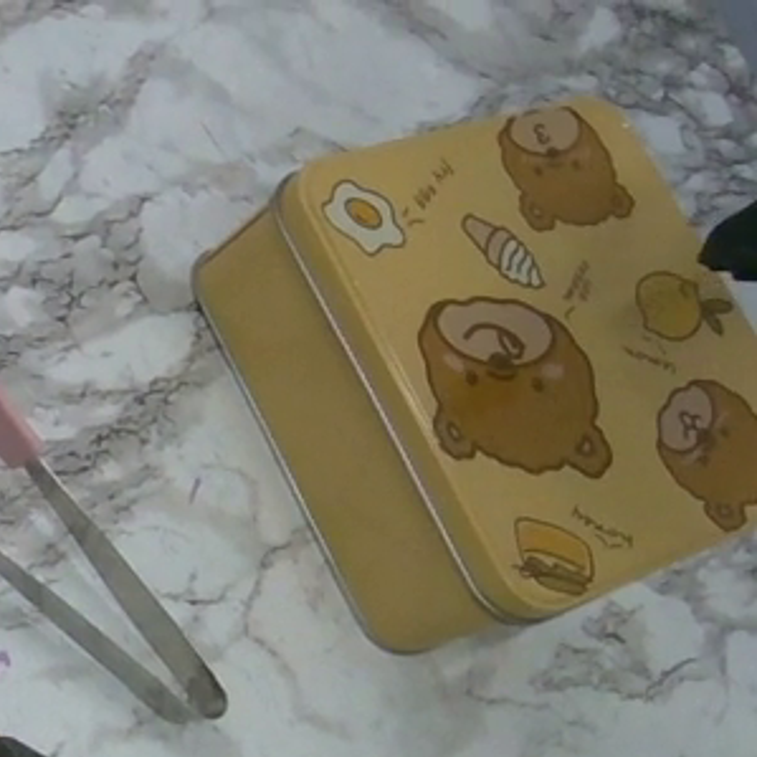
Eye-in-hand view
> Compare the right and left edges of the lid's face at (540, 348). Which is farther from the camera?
Right
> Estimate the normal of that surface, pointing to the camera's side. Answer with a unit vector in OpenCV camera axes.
x=0.68, y=-0.39, z=-0.62
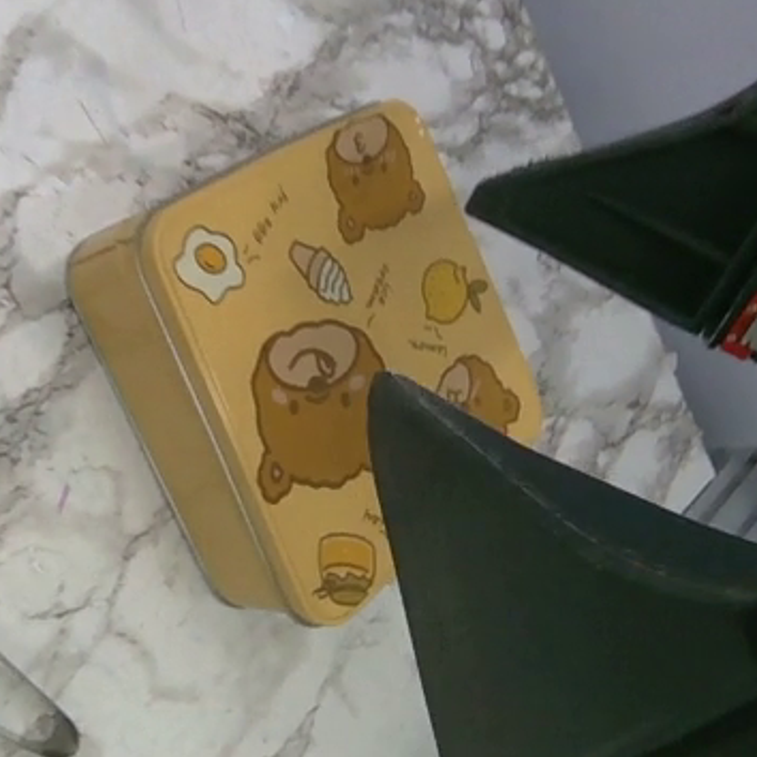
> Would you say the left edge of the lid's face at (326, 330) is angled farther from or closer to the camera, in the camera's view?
Closer
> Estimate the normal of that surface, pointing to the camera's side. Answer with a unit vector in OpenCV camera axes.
x=0.73, y=-0.06, z=-0.68
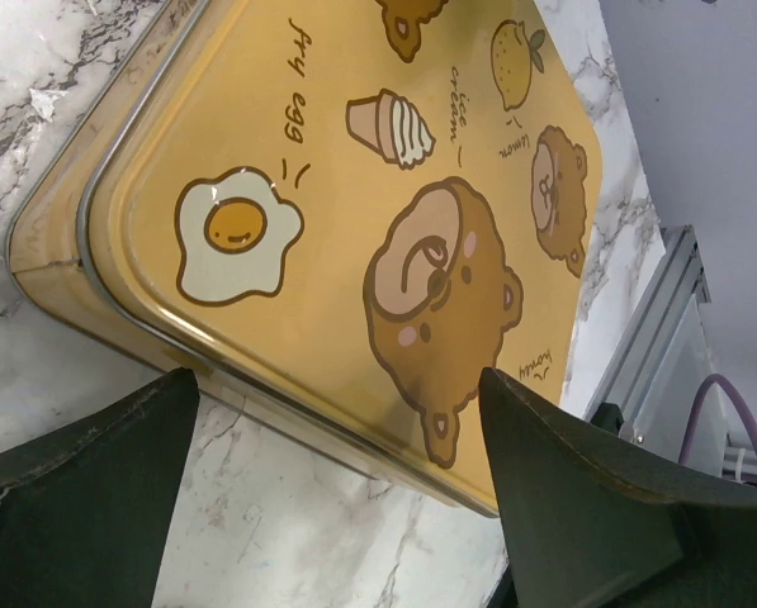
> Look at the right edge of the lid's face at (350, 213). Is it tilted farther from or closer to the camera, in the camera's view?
Farther
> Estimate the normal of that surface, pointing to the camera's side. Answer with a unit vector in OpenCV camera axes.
x=0.74, y=-0.02, z=-0.67
